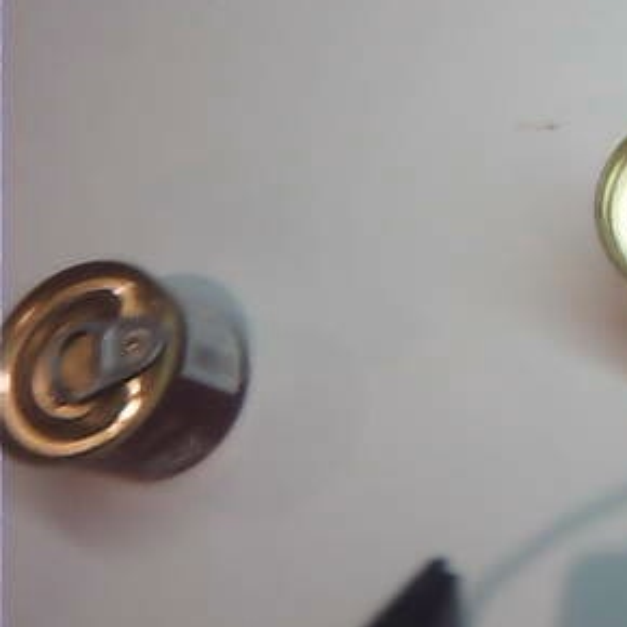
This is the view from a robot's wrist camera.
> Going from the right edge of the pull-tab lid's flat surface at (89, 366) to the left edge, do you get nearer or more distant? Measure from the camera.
more distant
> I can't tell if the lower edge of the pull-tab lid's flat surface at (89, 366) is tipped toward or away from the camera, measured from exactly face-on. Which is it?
toward
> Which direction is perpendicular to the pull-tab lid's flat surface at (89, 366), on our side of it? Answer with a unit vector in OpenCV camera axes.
[-0.46, -0.31, -0.83]
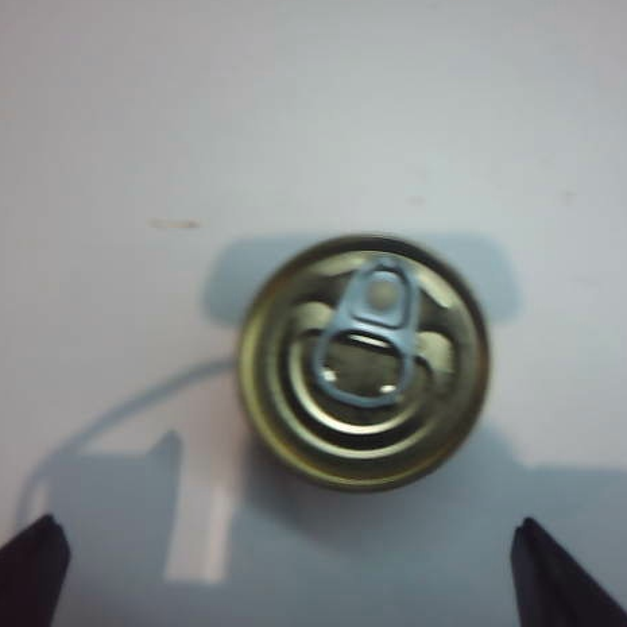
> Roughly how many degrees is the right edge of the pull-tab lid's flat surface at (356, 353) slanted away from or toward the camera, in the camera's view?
4 deg toward
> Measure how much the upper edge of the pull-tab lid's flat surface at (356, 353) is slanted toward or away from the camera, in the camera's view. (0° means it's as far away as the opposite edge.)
7 deg away
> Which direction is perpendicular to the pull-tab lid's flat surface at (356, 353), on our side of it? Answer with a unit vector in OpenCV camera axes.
[-0.13, -0.18, -0.97]
